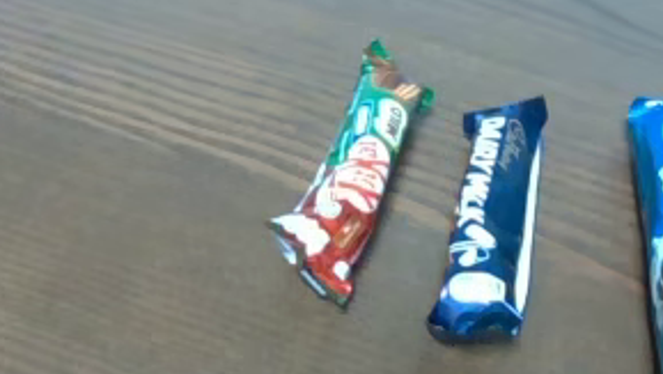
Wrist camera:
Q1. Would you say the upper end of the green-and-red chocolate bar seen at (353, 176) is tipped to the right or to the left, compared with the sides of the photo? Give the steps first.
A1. Ends: upper (409, 56); lower (301, 288)
Result: right

